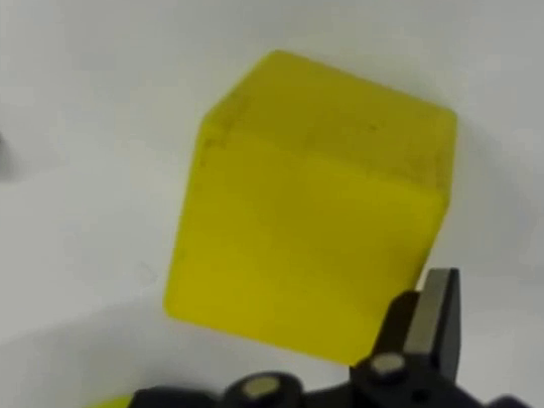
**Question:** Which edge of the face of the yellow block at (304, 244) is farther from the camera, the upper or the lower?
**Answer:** the lower edge

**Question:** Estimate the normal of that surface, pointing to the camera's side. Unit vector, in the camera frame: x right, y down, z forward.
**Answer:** x=-0.26, y=0.46, z=-0.85

